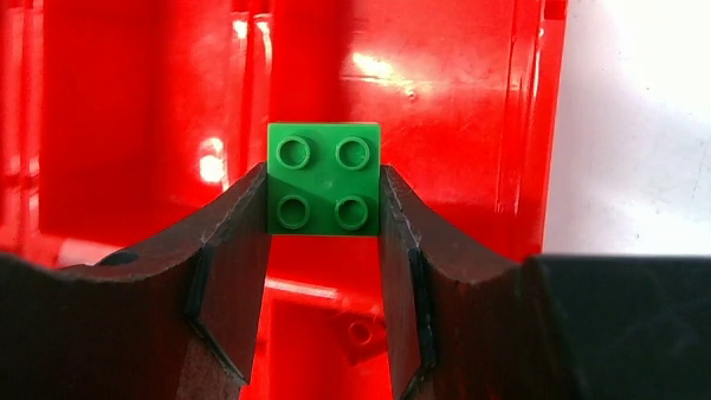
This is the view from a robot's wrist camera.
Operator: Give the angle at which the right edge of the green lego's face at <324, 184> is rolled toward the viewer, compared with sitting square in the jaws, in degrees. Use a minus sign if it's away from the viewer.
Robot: 0
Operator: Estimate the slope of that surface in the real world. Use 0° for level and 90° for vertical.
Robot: 17 degrees
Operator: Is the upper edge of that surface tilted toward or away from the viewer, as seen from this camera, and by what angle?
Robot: toward by 2 degrees
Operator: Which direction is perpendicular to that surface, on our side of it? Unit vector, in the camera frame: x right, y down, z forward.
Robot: x=0.02, y=0.06, z=-1.00
